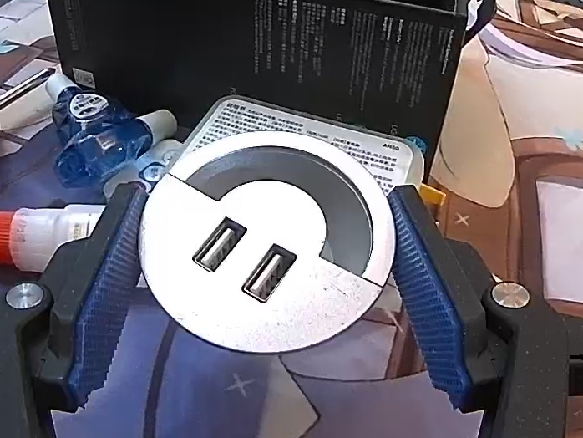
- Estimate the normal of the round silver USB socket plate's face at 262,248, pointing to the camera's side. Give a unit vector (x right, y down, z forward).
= [0.04, -0.53, -0.85]
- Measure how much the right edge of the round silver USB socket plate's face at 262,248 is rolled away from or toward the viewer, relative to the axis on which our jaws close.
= 0 degrees
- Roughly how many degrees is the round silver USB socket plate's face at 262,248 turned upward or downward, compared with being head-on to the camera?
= 29 degrees up
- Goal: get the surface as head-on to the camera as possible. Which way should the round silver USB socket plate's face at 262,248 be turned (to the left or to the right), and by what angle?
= 0 degrees
